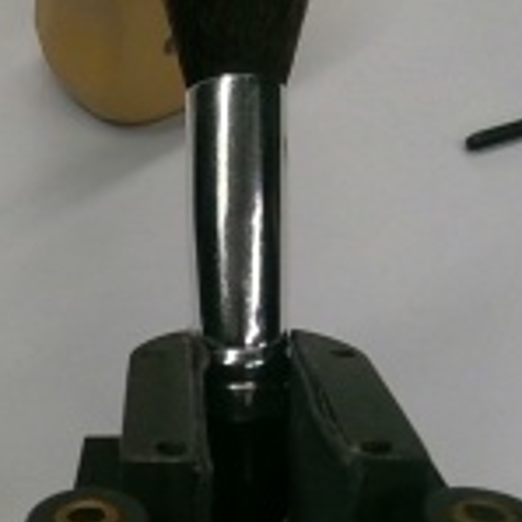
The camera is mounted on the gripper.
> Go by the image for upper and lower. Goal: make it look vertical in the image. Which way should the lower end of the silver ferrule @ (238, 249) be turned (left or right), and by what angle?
turn it 2 deg left
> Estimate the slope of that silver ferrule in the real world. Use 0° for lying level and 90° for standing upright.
32 deg
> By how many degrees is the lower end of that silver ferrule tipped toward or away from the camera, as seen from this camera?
5 deg toward
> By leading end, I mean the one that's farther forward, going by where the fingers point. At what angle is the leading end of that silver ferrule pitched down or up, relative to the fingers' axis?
75 deg up
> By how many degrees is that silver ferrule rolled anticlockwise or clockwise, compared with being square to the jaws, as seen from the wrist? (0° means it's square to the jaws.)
2 deg anticlockwise
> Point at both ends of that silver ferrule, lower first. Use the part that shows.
(244, 415) and (232, 74)
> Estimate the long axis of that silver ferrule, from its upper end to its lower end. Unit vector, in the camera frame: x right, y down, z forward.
(0.04, 1.00, -0.06)
